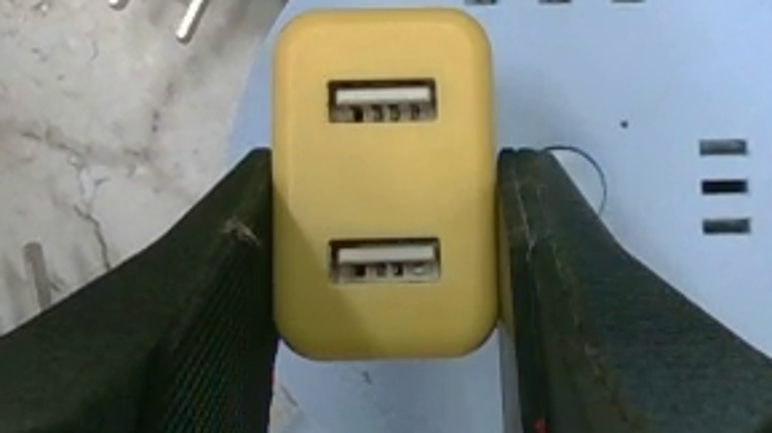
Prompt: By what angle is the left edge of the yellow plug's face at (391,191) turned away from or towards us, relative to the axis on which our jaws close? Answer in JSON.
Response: {"direction": "towards", "degrees": 3}

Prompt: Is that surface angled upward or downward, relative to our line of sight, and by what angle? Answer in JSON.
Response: {"direction": "down", "degrees": 3}

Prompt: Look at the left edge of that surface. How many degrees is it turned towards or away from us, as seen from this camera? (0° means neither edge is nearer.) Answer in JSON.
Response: {"direction": "none", "degrees": 0}

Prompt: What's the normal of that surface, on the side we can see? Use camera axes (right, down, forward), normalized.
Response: x=0.00, y=0.07, z=-1.00

